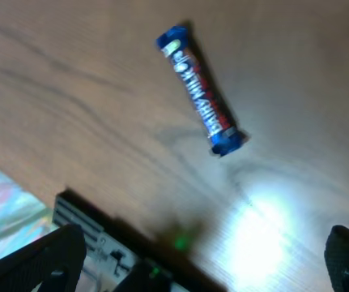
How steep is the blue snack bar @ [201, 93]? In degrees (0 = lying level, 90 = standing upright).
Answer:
2°
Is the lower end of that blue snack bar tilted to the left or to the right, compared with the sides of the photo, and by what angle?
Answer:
28° right
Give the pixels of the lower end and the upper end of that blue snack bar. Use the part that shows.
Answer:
[233, 151] and [167, 30]
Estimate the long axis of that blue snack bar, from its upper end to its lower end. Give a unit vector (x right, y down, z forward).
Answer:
(0.48, 0.88, -0.01)
